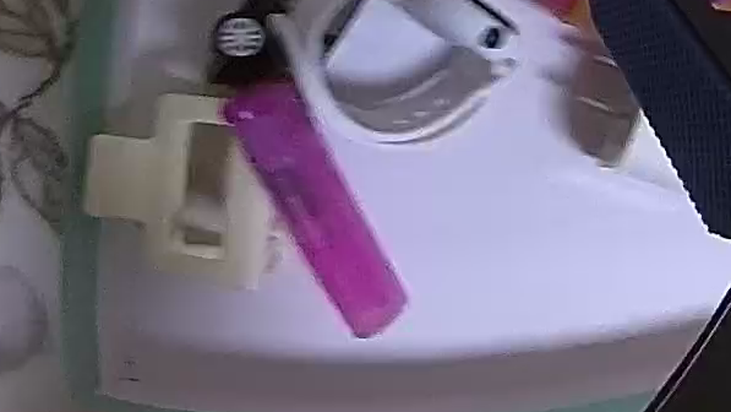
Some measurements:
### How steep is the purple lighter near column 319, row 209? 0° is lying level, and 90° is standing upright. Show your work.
Ends: upper column 254, row 84; lower column 386, row 329
Axis, lower to upper (right, down, forward): (-0.38, -0.78, -0.50)
Up: (-0.02, 0.09, -1.00)
Result: 26°

